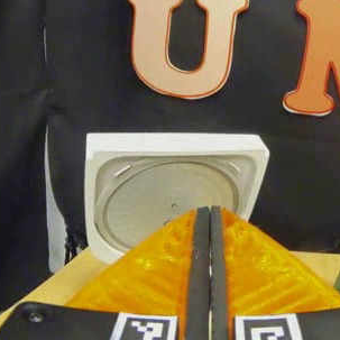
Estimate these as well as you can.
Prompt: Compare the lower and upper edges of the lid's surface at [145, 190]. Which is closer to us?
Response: The upper edge

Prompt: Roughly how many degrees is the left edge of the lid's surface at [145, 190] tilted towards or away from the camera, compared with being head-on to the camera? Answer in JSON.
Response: {"direction": "towards", "degrees": 19}

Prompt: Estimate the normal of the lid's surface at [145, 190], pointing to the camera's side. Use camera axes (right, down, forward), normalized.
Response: x=0.31, y=0.56, z=-0.77

